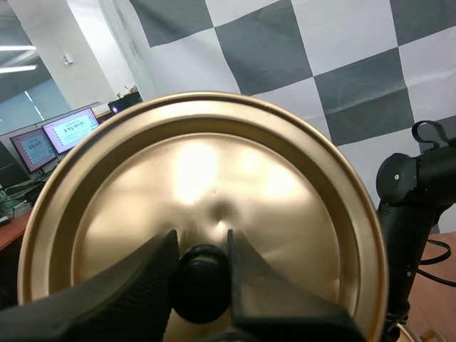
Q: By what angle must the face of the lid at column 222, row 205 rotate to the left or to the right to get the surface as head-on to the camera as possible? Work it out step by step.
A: Normal (right, down, forward): [-0.02, -0.16, -0.99]
Result: Turn it 2 degrees right
